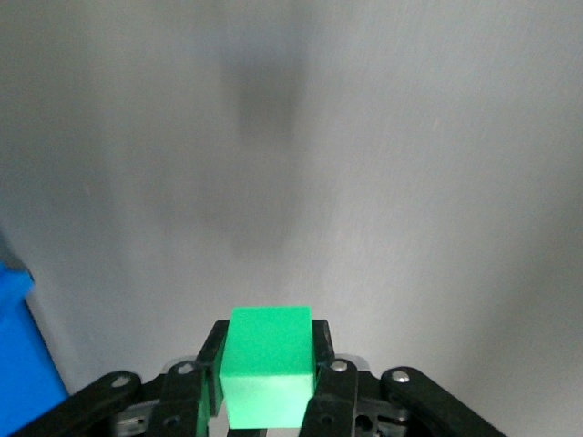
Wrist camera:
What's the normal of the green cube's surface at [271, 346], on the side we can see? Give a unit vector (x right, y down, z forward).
x=0.00, y=-0.86, z=-0.52
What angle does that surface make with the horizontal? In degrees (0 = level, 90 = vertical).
88°
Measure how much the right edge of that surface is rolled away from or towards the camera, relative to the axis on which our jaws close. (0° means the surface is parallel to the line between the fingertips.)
away by 1°
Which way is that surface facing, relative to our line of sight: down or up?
up
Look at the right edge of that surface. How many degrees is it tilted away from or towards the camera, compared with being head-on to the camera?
towards by 2°
